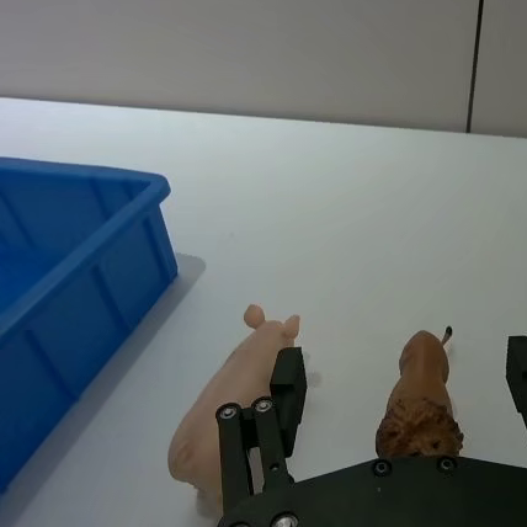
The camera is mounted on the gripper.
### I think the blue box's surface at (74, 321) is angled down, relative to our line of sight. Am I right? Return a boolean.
True

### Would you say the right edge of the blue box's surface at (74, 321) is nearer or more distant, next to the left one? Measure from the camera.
More distant

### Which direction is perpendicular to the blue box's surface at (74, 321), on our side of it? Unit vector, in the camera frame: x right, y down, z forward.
x=0.93, y=0.17, z=-0.32

